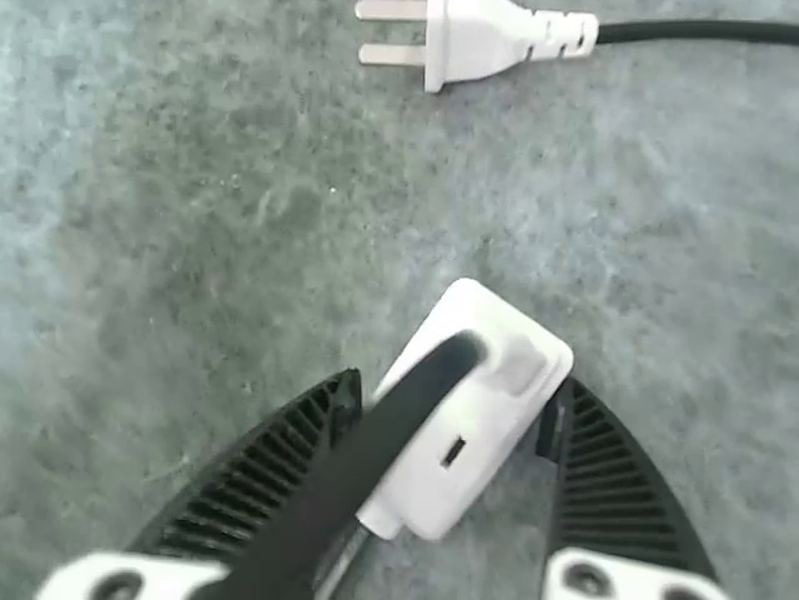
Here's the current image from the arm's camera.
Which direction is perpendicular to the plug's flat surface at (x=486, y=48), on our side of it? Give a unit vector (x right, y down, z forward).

(0.03, 0.57, -0.82)

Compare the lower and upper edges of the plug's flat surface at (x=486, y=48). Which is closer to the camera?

Upper

